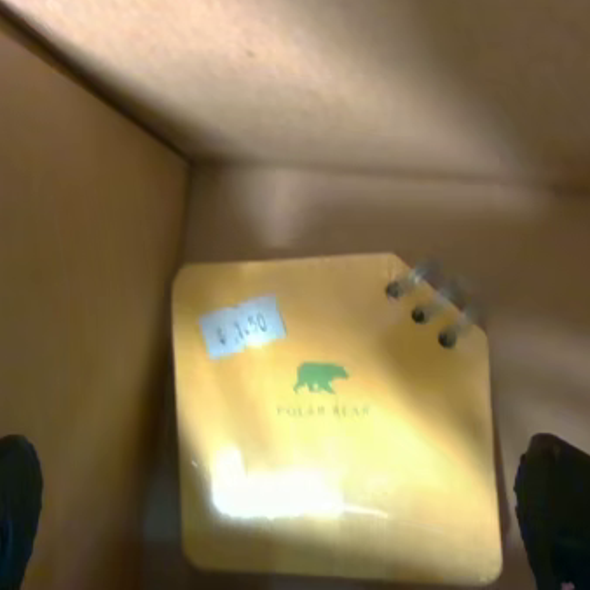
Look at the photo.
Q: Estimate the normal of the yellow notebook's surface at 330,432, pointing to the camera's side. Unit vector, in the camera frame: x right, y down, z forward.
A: [-0.14, -0.02, -0.99]
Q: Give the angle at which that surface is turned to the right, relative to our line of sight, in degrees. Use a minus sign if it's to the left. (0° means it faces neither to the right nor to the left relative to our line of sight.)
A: -5
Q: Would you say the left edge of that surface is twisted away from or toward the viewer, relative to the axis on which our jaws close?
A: Away from the viewer
